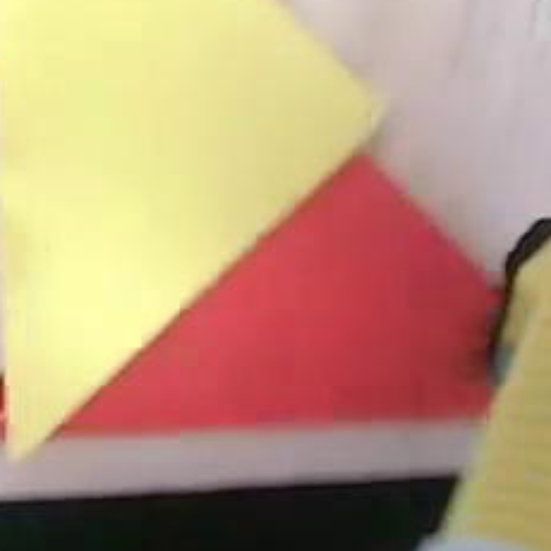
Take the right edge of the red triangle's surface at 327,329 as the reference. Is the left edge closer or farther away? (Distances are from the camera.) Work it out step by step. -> Normal (right, down, forward): x=0.27, y=0.47, z=-0.84
Result: Closer.
